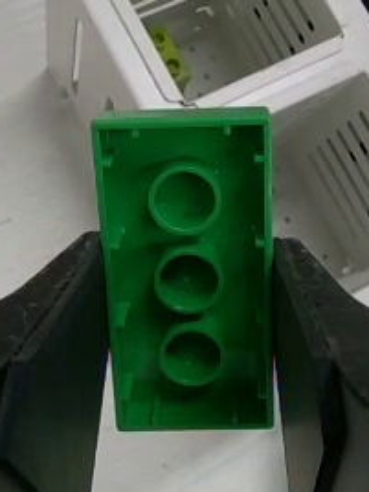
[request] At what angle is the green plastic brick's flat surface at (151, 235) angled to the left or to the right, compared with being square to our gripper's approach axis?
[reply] 1 degree right
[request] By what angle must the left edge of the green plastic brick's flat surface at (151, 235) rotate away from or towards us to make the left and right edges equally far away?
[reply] turn it 4 degrees towards us
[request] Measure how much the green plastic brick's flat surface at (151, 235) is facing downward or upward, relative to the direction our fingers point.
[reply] 39 degrees up
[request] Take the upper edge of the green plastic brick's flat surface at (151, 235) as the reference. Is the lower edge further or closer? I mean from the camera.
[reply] further
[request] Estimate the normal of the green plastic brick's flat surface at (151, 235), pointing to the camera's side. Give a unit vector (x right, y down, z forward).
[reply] [-0.03, 0.30, -0.95]
